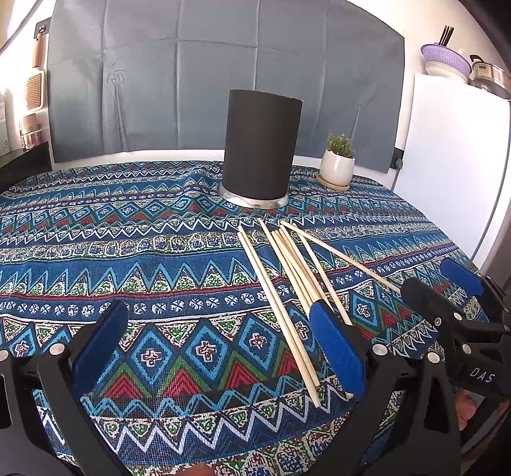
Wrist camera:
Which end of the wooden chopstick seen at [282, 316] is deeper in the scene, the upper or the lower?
Upper.
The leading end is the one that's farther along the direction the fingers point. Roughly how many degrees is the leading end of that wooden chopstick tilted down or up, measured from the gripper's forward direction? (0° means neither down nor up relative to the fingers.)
Up by 21 deg.
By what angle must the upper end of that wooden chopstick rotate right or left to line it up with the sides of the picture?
Turn it right by 25 deg.
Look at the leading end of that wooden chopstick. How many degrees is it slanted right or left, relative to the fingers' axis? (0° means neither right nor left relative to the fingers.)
Left by 12 deg.
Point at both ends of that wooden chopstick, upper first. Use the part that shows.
[238, 226] and [321, 405]
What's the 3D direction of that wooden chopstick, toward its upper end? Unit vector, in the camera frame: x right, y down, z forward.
[-0.34, -0.58, 0.74]
